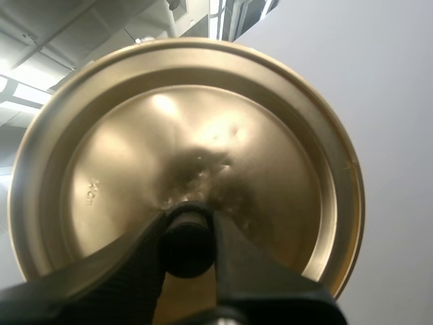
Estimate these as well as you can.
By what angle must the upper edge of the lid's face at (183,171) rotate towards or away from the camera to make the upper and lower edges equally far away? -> turn it 5 degrees away from the camera
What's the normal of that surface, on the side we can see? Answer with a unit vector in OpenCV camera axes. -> [0.03, 0.05, -1.00]
